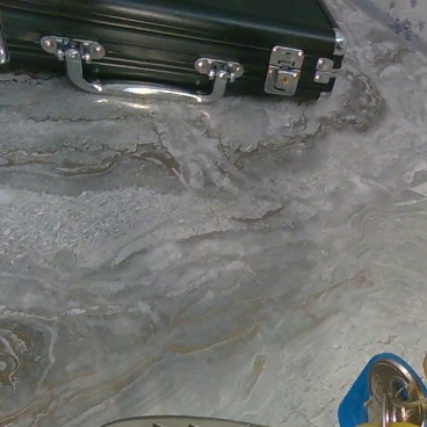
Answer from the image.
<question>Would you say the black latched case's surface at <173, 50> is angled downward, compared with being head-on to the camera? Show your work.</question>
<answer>Normal (right, down, forward): (0.16, 0.70, -0.70)
Result: Yes.</answer>
